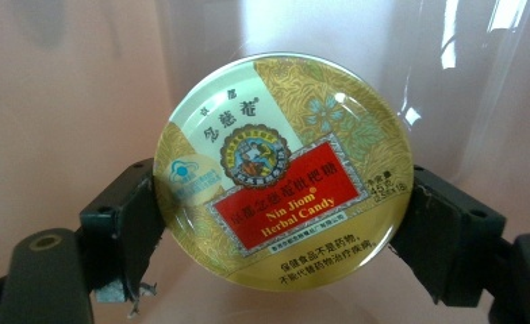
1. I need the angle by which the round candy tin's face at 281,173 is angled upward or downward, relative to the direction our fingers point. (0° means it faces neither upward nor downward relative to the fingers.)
2 deg upward.
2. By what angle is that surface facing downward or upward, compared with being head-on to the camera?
19 deg downward.
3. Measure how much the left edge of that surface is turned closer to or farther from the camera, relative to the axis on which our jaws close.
5 deg farther from the camera.
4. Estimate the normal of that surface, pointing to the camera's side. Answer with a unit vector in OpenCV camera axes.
(-0.01, 0.28, -0.96)
